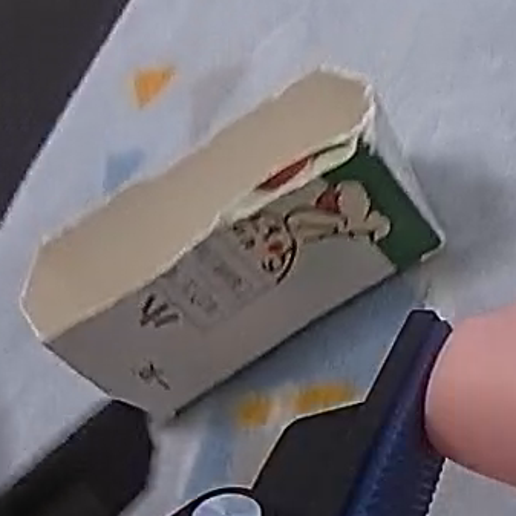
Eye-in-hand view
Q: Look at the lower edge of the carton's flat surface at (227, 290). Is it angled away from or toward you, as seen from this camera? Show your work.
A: Normal (right, down, forward): x=0.17, y=0.65, z=-0.74
Result: Away from me.
